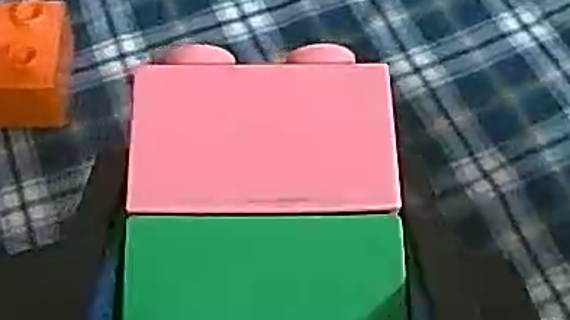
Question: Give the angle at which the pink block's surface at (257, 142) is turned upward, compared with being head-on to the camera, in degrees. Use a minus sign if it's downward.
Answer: 25

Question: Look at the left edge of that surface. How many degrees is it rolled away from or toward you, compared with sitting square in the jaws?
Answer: toward by 1°

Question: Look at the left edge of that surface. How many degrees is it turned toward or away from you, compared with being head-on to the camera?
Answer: toward by 2°

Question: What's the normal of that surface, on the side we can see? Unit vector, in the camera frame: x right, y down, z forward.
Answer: x=0.06, y=-0.40, z=-0.91

